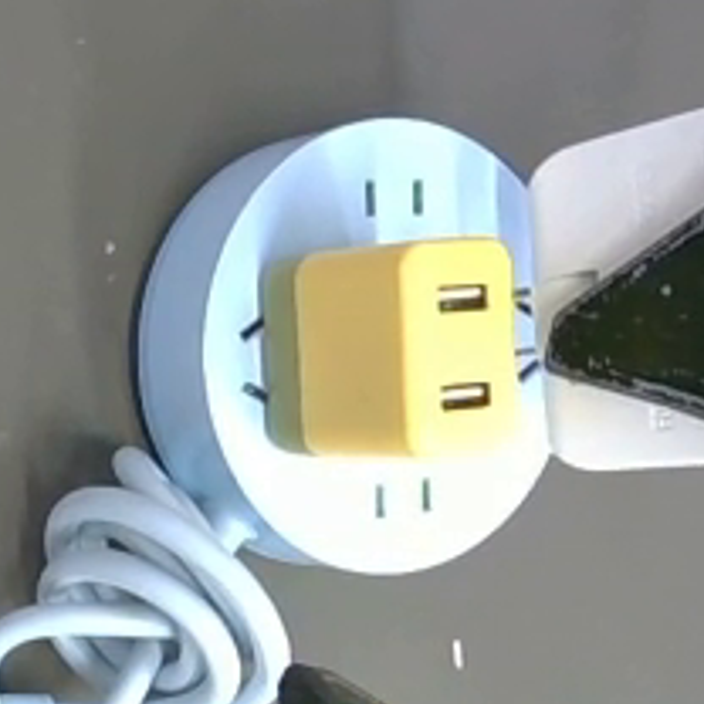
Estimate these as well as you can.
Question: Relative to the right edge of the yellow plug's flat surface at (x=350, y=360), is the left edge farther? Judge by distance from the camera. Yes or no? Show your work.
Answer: Normal (right, down, forward): [-0.77, 0.05, -0.64]
Result: yes

